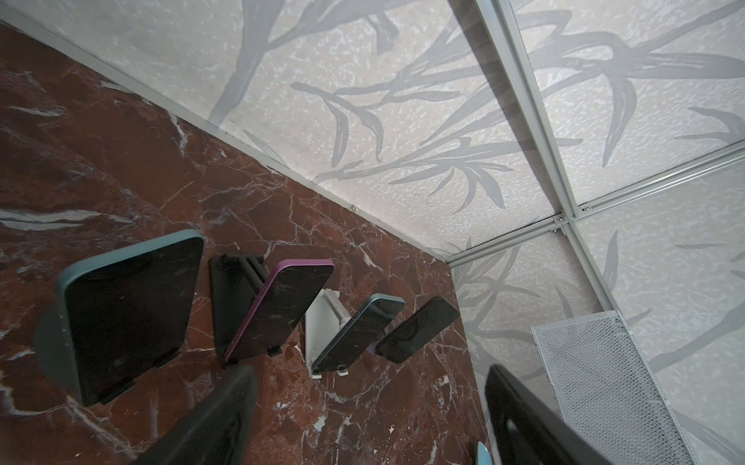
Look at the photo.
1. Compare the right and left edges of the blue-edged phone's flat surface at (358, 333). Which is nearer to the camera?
The left edge.
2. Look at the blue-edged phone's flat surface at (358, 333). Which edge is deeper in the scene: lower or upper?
The lower edge.
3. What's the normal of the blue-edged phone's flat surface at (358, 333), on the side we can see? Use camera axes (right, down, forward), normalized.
x=0.43, y=0.61, z=-0.66
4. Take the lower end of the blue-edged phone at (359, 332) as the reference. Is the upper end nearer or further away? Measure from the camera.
Nearer.
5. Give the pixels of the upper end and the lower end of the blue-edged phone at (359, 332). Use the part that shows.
(397, 292) and (316, 377)
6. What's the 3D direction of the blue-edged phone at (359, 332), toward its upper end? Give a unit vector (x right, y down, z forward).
x=0.66, y=-0.72, z=-0.24
